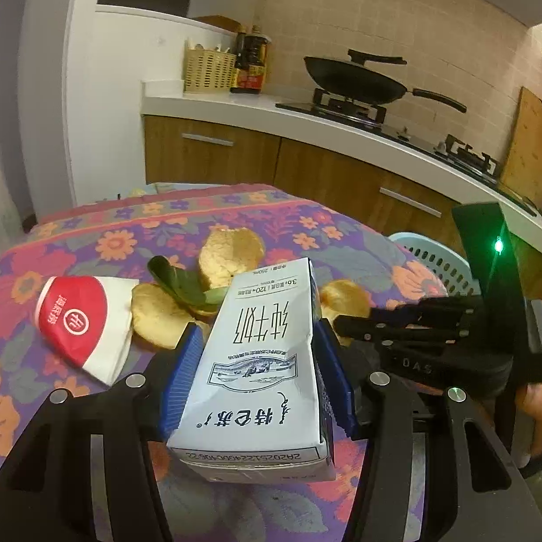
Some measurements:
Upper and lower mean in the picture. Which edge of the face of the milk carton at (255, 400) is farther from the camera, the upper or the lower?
upper
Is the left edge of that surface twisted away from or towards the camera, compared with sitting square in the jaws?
away
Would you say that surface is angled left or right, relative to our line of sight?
left
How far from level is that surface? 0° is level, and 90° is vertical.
29°
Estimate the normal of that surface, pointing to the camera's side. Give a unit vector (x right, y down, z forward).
x=-0.23, y=-0.90, z=-0.38
